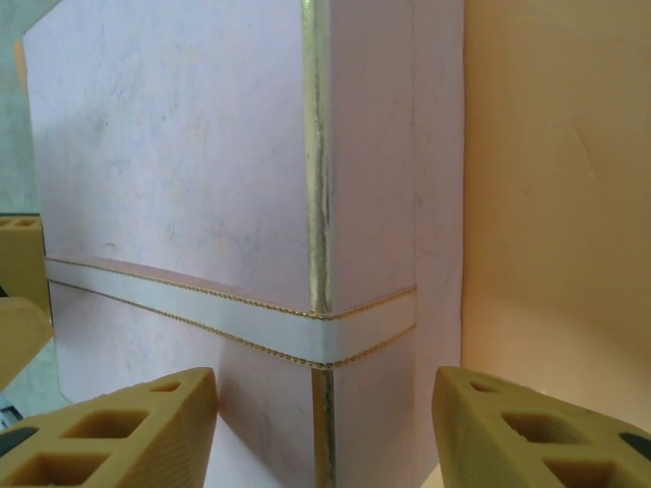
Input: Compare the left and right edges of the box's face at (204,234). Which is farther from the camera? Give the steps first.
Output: Normal (right, down, forward): [-0.63, 0.10, -0.77]
Result: The left edge
